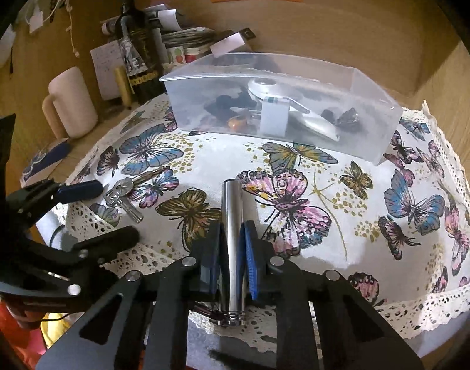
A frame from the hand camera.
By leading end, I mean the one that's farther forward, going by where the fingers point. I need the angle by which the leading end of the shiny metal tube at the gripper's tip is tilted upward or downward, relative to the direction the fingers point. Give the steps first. Ends: upper x=233, y=179; lower x=232, y=325
Axis, lower to upper (right, down, forward): x=0.00, y=-0.82, z=0.57
Fingers: x=-0.03, y=-0.27, z=0.96
Result: Upward by 40 deg.
